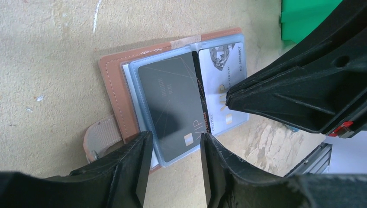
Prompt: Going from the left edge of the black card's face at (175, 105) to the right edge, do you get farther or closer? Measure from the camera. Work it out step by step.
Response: Normal (right, down, forward): (0.58, 0.15, -0.80)
Result: Farther

